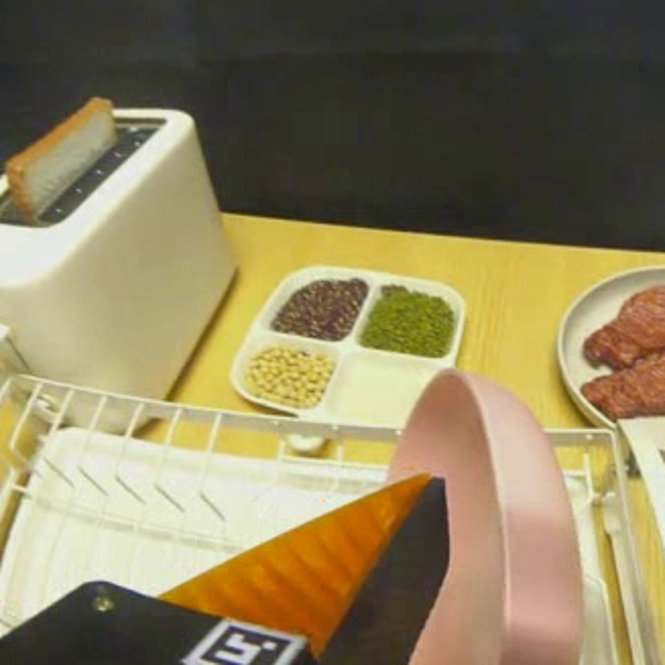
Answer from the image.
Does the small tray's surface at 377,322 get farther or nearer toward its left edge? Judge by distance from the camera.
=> farther
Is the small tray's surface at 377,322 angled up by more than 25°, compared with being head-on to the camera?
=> yes
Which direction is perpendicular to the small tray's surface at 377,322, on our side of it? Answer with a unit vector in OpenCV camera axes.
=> [-0.14, -0.71, -0.69]
